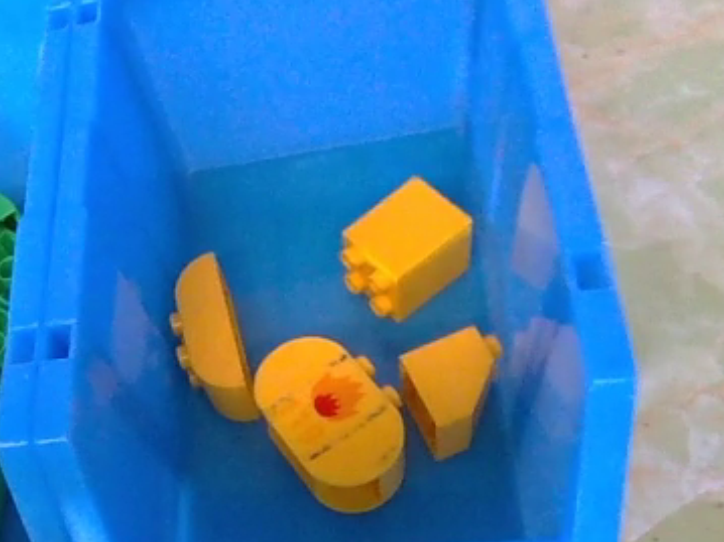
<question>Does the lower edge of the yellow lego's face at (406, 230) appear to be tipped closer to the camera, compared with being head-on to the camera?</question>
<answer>Yes</answer>
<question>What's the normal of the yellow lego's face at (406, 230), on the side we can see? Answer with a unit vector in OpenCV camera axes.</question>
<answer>x=-0.08, y=-0.55, z=-0.83</answer>
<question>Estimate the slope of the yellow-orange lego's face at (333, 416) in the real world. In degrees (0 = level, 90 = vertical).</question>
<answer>1°</answer>
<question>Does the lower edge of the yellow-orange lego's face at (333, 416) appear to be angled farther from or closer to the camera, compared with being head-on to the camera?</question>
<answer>Closer to the camera</answer>
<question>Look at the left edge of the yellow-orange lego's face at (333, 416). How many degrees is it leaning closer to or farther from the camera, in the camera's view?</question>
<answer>Farther from the camera by 6°</answer>
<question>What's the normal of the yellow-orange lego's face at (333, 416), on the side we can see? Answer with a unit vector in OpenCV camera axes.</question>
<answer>x=-0.08, y=-0.56, z=-0.83</answer>
